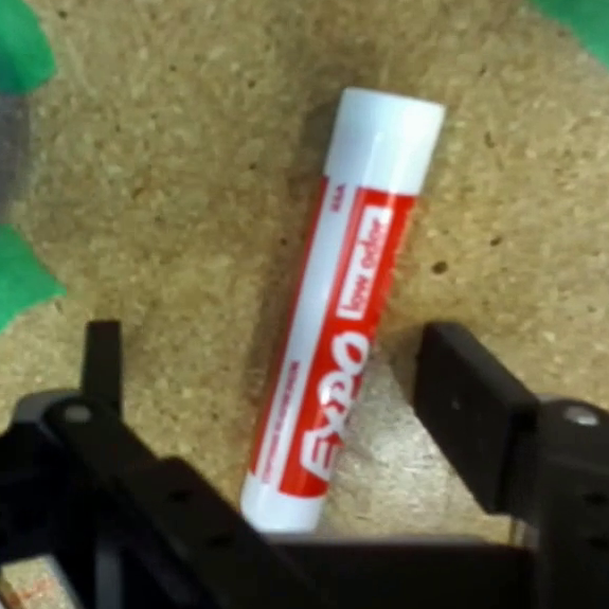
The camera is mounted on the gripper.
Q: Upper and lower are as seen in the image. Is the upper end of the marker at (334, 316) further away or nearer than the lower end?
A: nearer
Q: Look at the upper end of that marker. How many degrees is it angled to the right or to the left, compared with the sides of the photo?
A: 15 degrees to the right
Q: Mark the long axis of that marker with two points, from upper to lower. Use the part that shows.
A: (393, 94) and (275, 536)
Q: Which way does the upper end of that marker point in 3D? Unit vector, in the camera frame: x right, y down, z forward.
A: x=0.24, y=-0.93, z=-0.27
